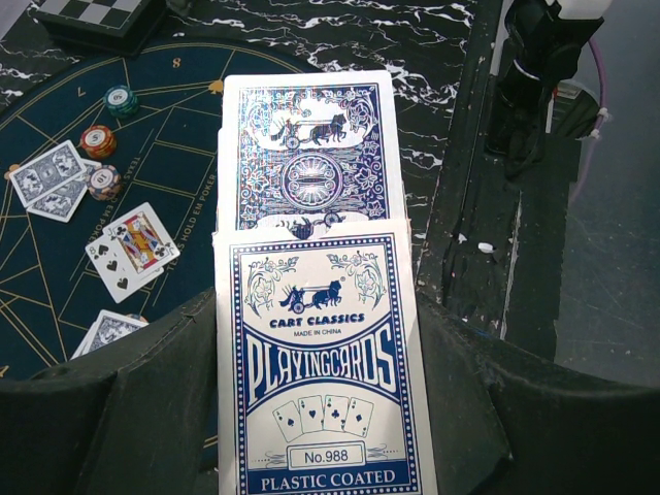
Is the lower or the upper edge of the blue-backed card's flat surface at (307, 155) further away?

upper

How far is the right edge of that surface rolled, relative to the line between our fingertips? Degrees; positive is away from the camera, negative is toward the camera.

-2

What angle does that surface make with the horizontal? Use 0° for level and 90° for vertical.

6°

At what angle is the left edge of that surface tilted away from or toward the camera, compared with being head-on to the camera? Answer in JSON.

{"direction": "away", "degrees": 4}

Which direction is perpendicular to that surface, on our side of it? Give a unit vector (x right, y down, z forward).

(0.00, -0.28, -0.96)

